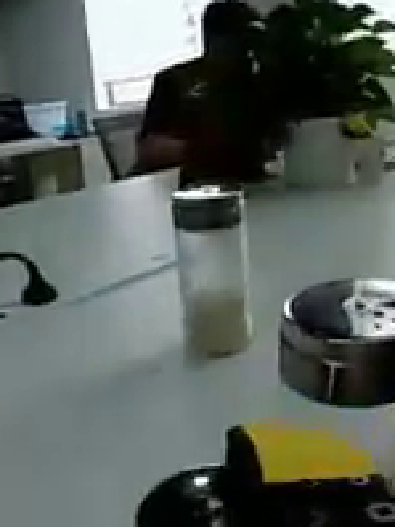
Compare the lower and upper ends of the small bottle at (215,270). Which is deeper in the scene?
lower
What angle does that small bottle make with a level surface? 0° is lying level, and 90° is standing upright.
88°
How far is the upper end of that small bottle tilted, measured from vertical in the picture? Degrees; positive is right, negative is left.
-6
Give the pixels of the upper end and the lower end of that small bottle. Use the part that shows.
(204,186) and (223,354)
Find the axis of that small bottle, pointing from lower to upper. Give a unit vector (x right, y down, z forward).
(-0.12, -0.94, -0.31)
